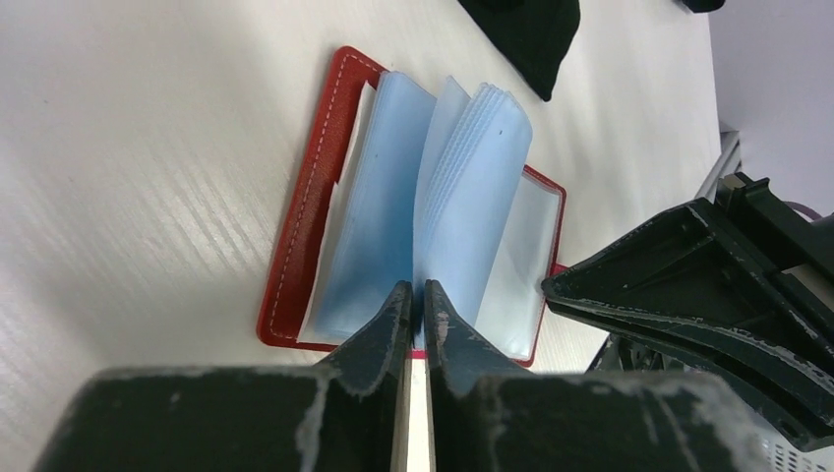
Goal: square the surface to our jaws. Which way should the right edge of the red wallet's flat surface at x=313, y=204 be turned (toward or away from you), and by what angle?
Turn it toward me by 32°.
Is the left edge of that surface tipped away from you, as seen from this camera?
No.
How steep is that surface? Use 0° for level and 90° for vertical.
11°.
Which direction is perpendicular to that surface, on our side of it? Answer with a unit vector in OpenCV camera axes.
(0.52, 0.01, -0.86)
